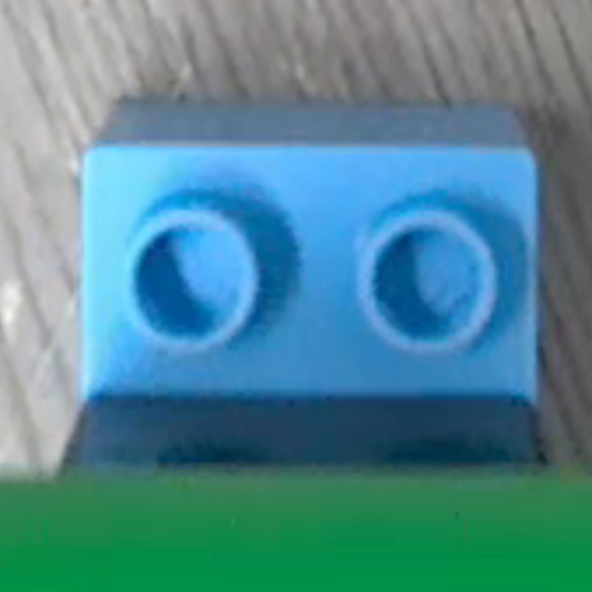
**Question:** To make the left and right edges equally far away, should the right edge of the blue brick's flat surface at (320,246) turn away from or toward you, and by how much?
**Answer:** turn it away from me by 2 degrees

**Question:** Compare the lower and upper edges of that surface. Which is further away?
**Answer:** the lower edge

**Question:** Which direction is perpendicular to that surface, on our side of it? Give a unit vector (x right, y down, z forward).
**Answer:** x=-0.04, y=0.18, z=-0.98

